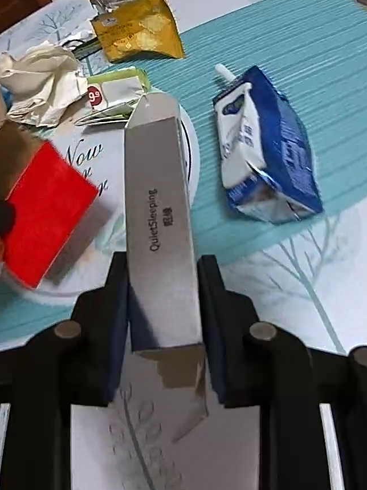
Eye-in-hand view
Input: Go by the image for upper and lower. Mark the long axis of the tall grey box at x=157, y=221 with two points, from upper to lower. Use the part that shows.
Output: x=151, y=92 and x=163, y=349
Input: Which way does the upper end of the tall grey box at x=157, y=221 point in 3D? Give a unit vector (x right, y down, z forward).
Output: x=-0.08, y=-0.85, z=0.52
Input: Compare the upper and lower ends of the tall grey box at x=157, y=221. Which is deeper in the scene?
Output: Upper.
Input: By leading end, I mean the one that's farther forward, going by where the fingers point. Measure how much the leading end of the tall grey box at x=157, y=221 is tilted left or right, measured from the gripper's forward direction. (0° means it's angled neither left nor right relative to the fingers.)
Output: Left by 3 degrees.
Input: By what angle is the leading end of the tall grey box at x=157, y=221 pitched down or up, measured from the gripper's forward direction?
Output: Up by 32 degrees.
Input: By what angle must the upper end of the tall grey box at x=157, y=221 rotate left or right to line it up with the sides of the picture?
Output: Turn it right by 3 degrees.
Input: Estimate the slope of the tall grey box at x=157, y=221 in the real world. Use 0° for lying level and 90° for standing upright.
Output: 10 degrees.
